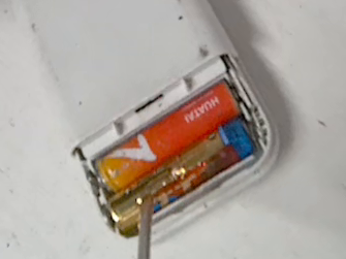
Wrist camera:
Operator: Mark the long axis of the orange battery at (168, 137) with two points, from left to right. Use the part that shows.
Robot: (102, 179) and (233, 96)
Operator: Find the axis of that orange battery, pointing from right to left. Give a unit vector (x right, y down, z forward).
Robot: [-0.85, 0.50, 0.13]
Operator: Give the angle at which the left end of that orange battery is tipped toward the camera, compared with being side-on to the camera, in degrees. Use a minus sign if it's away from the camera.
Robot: -8
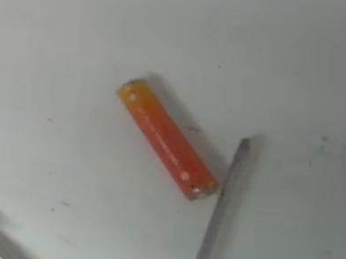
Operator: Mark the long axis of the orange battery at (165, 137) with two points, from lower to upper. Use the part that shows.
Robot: (205, 196) and (128, 82)
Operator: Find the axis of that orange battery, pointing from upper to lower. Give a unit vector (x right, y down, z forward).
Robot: [0.47, 0.83, -0.30]
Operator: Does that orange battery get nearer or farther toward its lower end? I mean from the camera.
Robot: nearer
